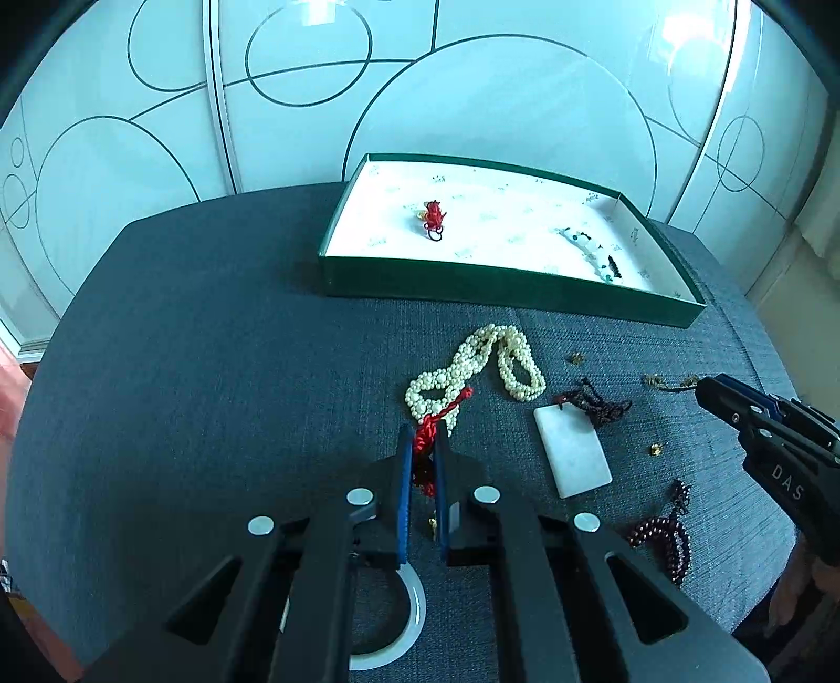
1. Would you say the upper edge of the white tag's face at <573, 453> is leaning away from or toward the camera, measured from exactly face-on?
Away from the camera
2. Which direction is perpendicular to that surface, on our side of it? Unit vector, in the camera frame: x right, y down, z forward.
x=0.06, y=-0.59, z=-0.80
